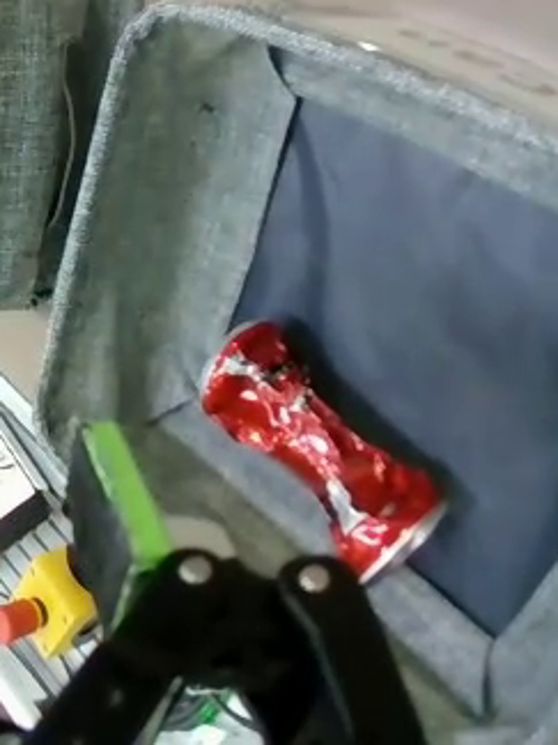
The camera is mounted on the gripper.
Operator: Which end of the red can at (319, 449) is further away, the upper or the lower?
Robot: Upper.
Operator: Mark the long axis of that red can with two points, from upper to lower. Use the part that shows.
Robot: (219, 350) and (416, 550)
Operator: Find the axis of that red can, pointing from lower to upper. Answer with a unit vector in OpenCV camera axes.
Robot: x=-0.68, y=-0.62, z=0.38
